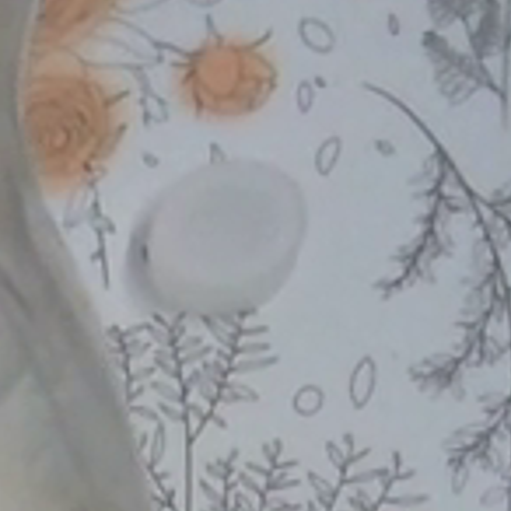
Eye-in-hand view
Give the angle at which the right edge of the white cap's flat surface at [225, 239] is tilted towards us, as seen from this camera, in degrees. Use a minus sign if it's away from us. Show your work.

Normal (right, down, forward): (0.09, -0.48, -0.87)
Result: -5

